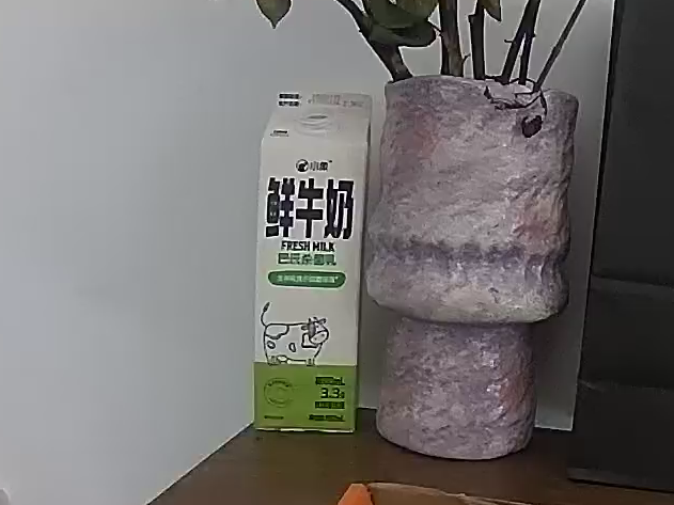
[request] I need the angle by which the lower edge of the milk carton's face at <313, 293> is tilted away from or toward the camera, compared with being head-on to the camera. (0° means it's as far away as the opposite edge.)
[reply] away from the camera by 8°
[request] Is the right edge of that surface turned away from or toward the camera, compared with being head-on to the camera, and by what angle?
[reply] toward the camera by 7°
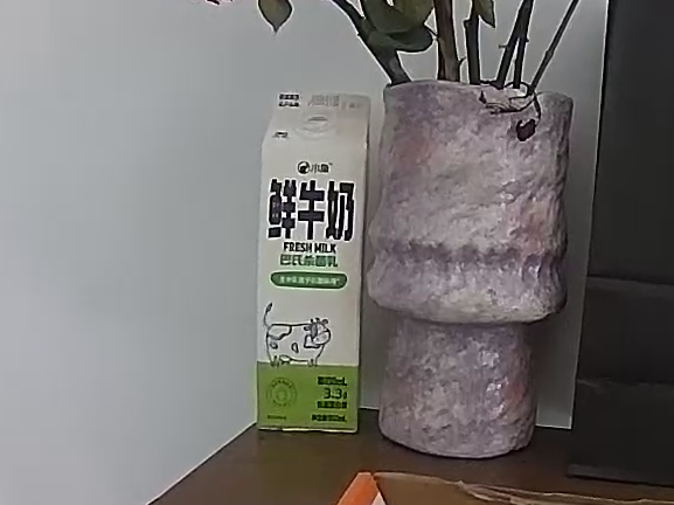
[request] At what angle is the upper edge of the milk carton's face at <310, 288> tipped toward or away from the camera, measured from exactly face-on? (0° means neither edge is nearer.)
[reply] toward the camera by 8°
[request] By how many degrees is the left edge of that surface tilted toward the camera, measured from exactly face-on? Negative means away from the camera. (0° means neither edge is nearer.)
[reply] -7
